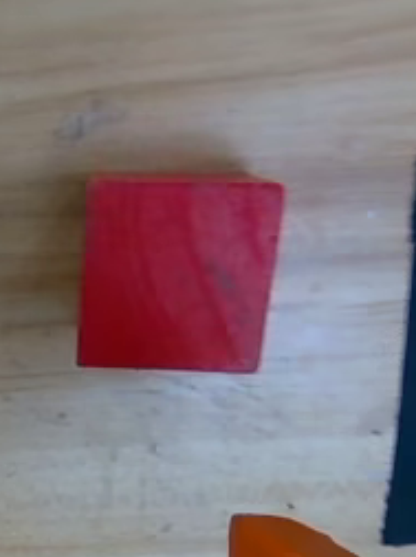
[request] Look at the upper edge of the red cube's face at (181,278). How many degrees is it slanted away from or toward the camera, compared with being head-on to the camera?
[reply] 8 deg toward the camera.
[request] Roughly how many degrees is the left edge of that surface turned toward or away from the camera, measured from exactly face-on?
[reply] 6 deg toward the camera.
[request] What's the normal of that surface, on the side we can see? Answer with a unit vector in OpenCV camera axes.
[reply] (0.13, 0.14, -0.98)
